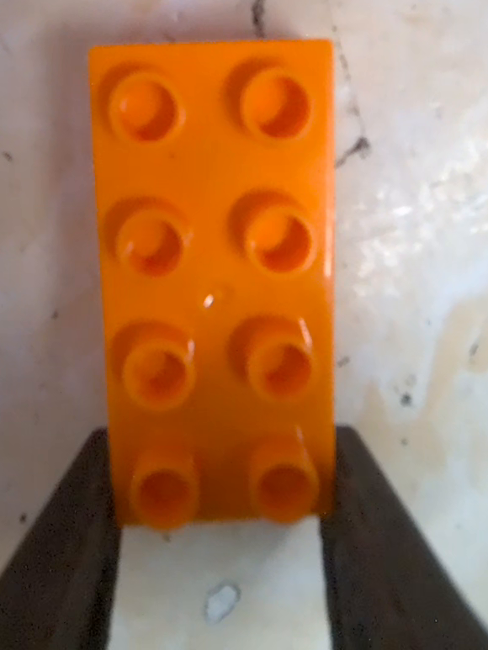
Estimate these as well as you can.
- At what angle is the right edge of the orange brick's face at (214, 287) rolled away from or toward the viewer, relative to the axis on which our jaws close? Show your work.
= Normal (right, down, forward): x=0.07, y=0.41, z=-0.91
Line between the fingertips: x=1.00, y=-0.01, z=0.04
Result: away from the viewer by 1°
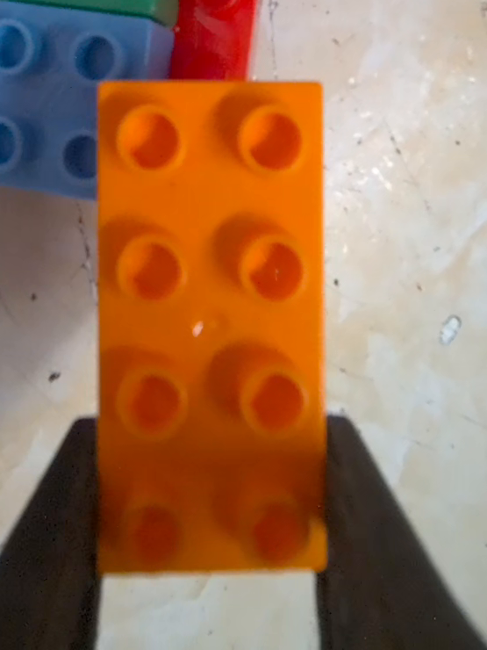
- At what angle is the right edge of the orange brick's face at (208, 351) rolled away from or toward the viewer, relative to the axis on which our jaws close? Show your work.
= Normal (right, down, forward): x=0.04, y=0.27, z=-0.96
Line between the fingertips: x=1.00, y=-0.01, z=0.06
Result: toward the viewer by 1°
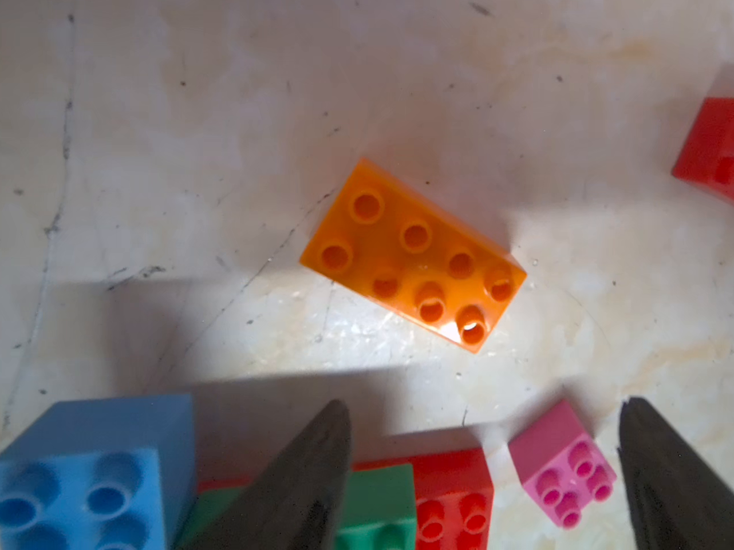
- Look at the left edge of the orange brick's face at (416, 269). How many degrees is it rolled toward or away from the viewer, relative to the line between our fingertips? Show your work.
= Normal (right, down, forward): x=-0.01, y=0.37, z=-0.93
Line between the fingertips: x=0.96, y=0.02, z=-0.29
Result: toward the viewer by 15°
